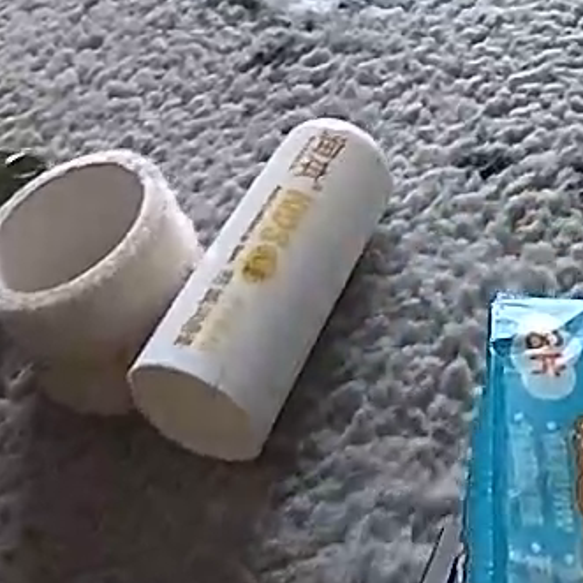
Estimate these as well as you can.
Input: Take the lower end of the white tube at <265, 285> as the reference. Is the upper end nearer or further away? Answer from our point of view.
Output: Further away
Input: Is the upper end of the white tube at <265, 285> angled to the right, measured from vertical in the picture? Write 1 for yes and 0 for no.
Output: 1
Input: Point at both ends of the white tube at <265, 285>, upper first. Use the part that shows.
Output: <361, 130> and <175, 442>
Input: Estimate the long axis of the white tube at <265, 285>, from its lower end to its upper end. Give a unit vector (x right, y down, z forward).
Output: x=0.43, y=-0.73, z=0.53
